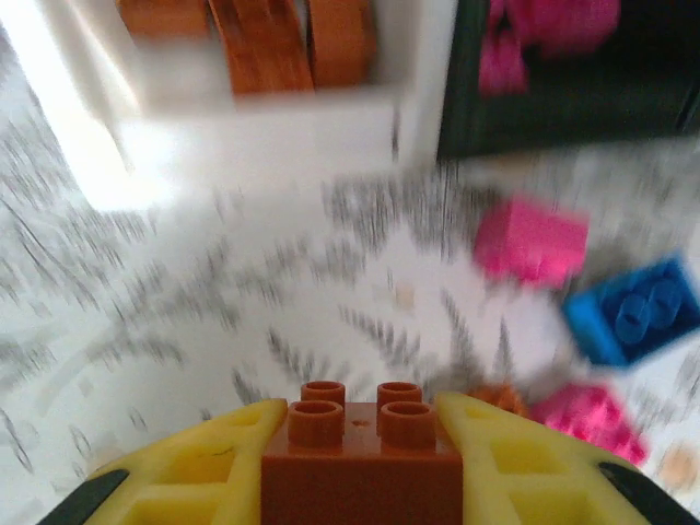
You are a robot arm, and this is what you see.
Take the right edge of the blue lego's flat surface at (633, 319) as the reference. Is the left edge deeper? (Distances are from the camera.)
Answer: no
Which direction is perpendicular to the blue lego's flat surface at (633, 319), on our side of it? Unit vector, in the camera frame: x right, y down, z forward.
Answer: [0.09, -0.22, -0.97]
